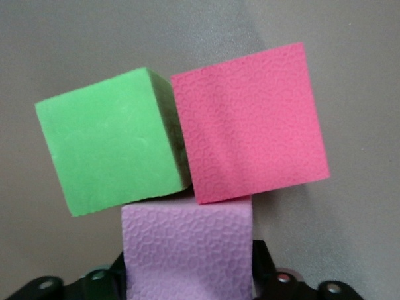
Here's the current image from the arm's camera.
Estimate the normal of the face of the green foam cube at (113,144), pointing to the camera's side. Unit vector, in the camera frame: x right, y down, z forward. [-0.16, 0.01, -0.99]
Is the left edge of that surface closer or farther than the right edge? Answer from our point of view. farther
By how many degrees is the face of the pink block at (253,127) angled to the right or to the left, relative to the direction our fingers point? 7 degrees left
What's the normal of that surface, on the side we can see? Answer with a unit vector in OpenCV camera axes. [-0.18, 0.00, -0.98]
